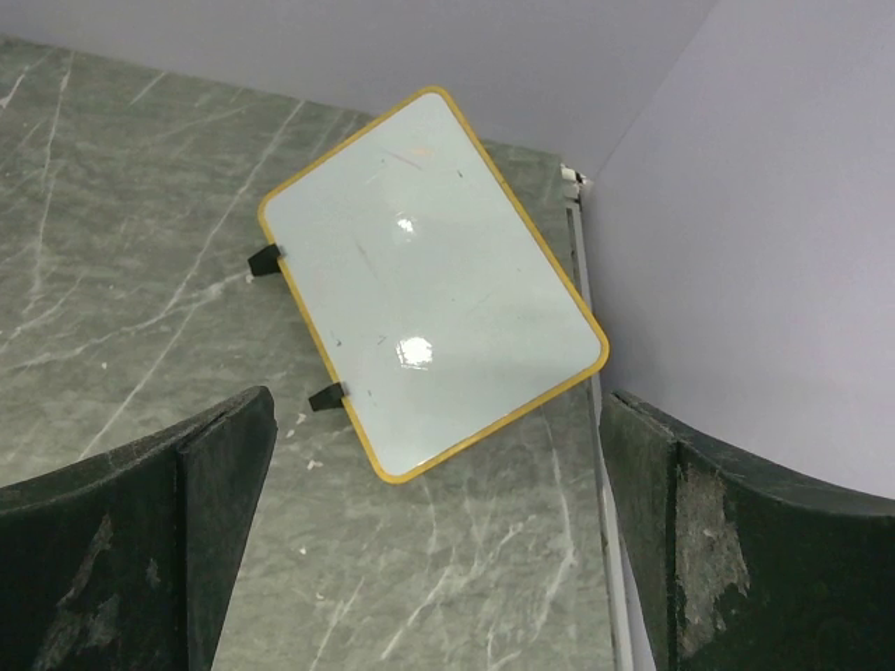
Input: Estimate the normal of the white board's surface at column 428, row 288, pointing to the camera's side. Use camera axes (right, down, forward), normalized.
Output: (-0.27, -0.17, -0.95)
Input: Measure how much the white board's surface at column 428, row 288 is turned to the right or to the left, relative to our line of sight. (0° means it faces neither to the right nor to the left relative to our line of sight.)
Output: 18 degrees to the left
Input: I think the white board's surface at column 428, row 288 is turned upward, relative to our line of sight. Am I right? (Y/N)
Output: Y
